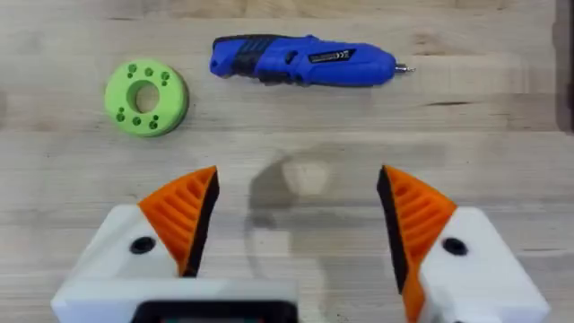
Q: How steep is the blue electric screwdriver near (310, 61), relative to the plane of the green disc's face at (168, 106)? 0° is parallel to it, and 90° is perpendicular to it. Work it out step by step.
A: Ends: right (413, 69); left (210, 54)
Axis, left to right (right, down, forward): x=1.00, y=0.09, z=-0.04
Other normal: x=-0.03, y=-0.02, z=-1.00
Result: 1 deg
